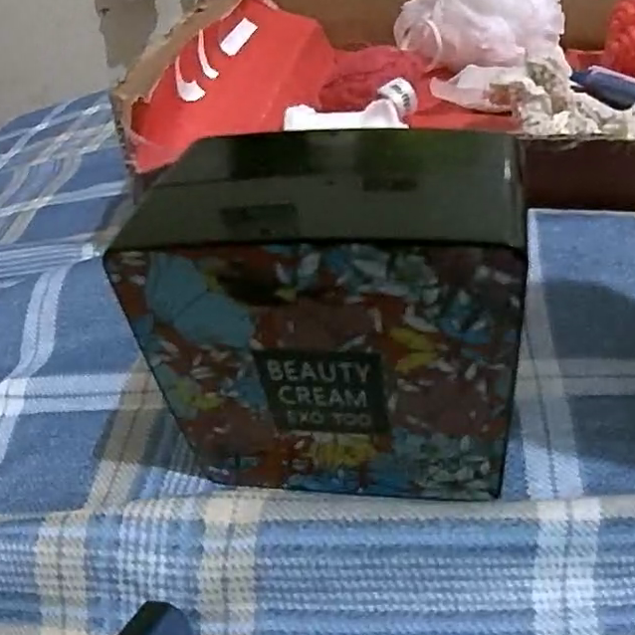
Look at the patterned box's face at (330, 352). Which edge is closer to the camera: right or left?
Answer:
Right
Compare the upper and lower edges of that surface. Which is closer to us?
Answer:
Upper
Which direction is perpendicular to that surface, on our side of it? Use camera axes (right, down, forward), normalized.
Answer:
(-0.21, 0.64, -0.74)
